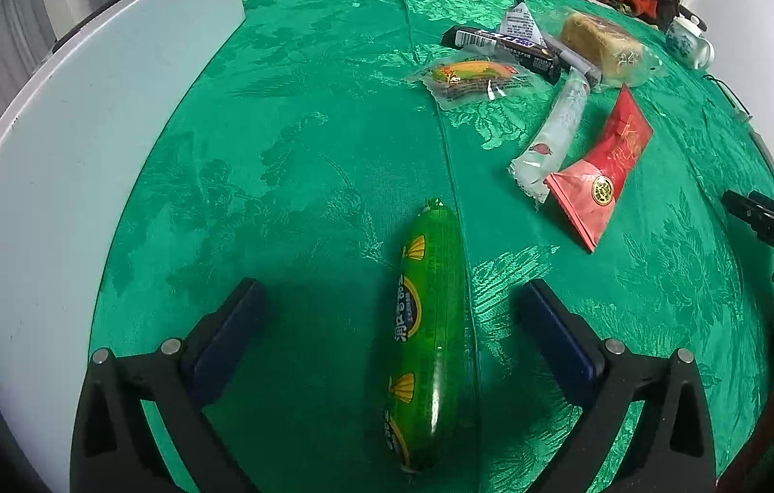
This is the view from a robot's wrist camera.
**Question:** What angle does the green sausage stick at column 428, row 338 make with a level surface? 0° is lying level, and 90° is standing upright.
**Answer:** 0°

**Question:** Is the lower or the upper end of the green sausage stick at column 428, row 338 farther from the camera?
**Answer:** Upper

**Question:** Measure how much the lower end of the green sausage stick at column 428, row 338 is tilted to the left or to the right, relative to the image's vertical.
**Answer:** 5° left

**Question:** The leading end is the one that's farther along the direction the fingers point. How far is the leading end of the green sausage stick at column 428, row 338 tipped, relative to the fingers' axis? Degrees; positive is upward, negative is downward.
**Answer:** 39

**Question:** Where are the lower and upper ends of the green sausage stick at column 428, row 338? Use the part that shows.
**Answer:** column 412, row 472 and column 437, row 199

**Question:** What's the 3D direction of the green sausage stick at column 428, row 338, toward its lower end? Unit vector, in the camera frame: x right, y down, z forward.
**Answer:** x=-0.13, y=0.89, z=-0.43

